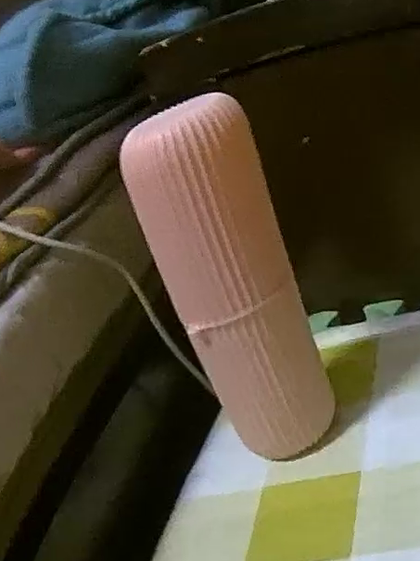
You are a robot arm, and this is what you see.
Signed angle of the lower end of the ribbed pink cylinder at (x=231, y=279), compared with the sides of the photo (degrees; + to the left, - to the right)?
-19

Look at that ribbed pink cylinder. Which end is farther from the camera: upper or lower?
the lower end

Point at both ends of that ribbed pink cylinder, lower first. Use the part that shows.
(x=298, y=453) and (x=178, y=104)

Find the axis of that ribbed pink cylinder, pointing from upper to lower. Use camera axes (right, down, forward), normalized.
[0.36, 0.85, 0.38]

